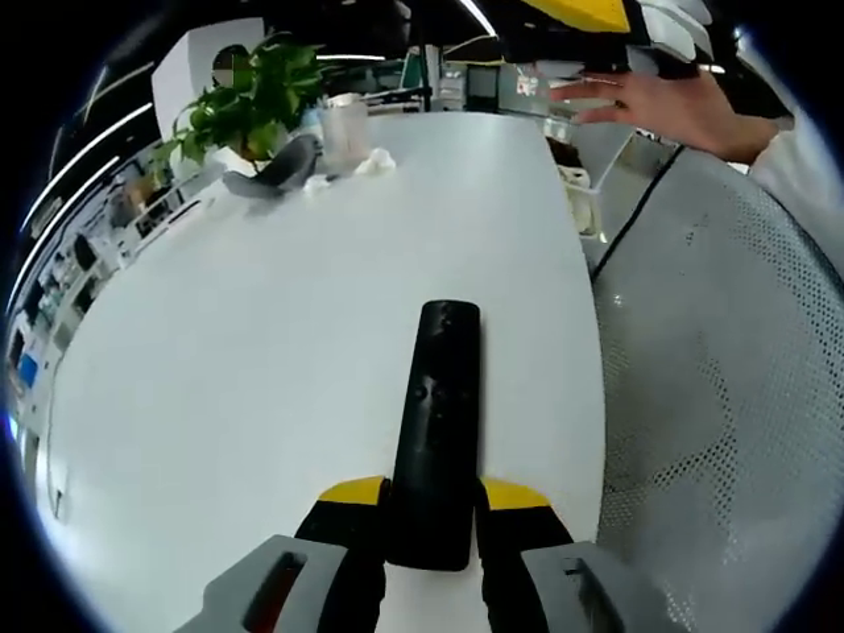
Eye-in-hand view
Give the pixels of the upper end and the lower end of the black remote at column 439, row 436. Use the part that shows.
column 452, row 301 and column 424, row 569
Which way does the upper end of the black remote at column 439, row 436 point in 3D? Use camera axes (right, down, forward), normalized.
(0.13, -0.82, 0.56)
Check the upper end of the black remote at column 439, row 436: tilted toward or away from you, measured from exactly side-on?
Away.
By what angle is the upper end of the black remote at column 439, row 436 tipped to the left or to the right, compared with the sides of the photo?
Right by 6°.
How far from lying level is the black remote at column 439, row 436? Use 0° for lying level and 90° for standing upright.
7°.
